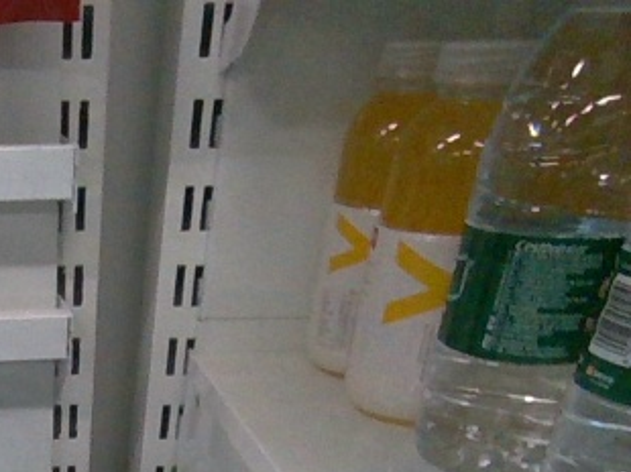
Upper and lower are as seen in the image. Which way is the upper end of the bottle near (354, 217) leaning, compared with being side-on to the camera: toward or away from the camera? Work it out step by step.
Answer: Ends: upper (399, 41); lower (316, 370)
Axis, lower to upper (right, down, forward): (0.17, -0.96, -0.21)
Result: toward
